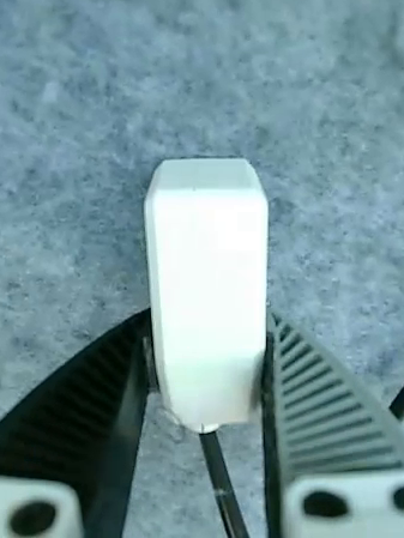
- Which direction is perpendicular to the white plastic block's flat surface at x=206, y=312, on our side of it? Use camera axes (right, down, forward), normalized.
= (0.03, 0.44, -0.89)
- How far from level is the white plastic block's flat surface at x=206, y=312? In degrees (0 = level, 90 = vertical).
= 5°
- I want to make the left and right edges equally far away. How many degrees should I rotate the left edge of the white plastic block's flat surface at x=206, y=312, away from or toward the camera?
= Turn it away from the camera by 3°
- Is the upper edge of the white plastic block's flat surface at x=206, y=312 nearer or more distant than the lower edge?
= Nearer
